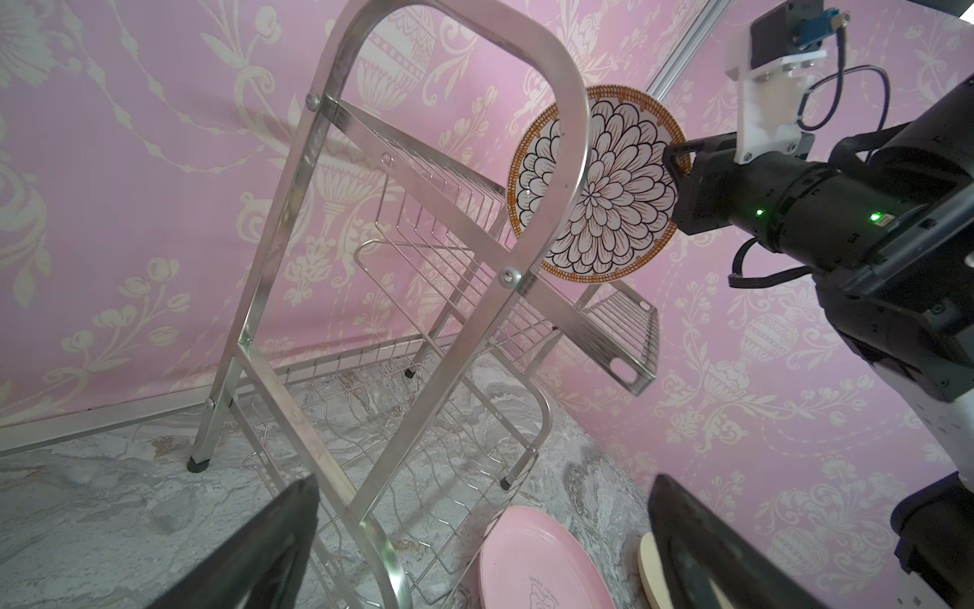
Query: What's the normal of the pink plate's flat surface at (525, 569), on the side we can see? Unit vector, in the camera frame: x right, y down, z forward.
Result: (0.53, -0.77, -0.37)
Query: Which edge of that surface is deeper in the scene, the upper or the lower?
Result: Upper.
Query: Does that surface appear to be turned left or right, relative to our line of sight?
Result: Right.
